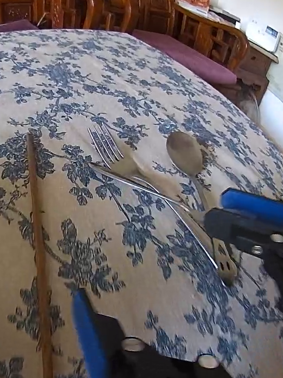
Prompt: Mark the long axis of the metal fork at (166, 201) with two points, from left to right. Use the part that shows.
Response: (84, 134) and (238, 277)

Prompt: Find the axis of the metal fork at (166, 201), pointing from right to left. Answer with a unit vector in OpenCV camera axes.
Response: x=-0.72, y=-0.62, z=0.30

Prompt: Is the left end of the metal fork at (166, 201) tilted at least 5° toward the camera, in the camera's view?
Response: No

